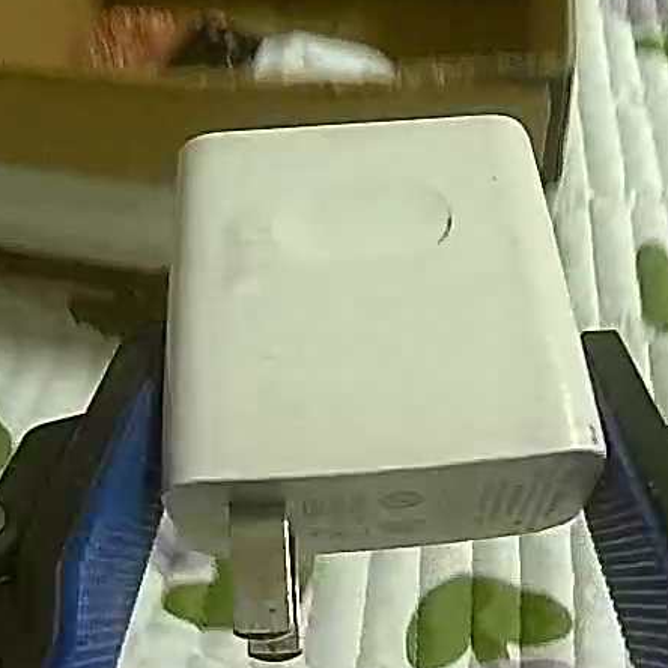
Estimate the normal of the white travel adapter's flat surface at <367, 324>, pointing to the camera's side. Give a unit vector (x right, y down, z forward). [-0.05, -0.50, -0.86]
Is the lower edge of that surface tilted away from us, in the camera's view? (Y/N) N
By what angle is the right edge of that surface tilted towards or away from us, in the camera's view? 1° towards.
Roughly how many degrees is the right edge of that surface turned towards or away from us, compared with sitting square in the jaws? 1° towards.
